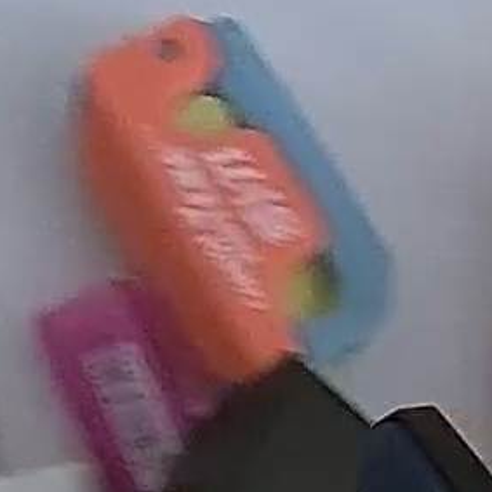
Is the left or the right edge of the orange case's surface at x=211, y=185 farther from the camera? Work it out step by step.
Normal (right, down, forward): [0.19, -0.34, -0.92]
Result: right
